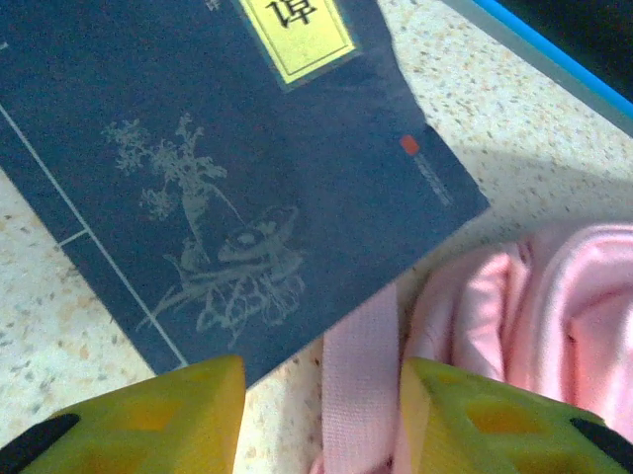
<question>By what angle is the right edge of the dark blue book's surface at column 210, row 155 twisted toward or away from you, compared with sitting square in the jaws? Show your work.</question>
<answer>Normal (right, down, forward): (0.40, -0.09, -0.91)
Line between the fingertips: (1.00, 0.00, -0.02)
Result: 25° away from me</answer>
